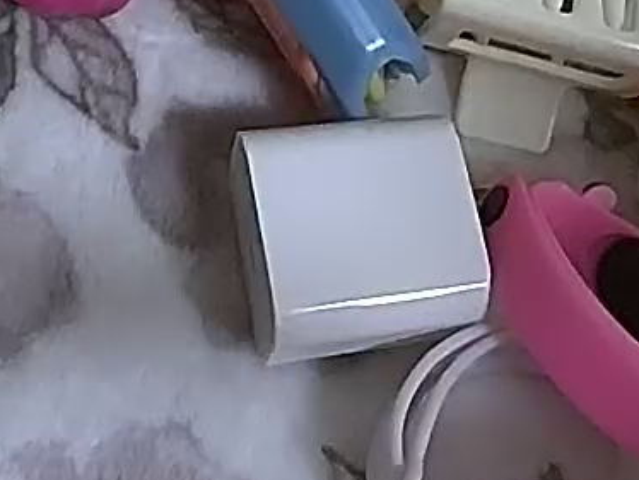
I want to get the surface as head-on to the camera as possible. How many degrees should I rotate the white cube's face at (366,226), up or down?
Turn it down by 21 deg.
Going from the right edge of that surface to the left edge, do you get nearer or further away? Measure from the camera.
Nearer.
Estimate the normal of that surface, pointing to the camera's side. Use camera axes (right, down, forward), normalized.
x=0.17, y=-0.34, z=-0.92
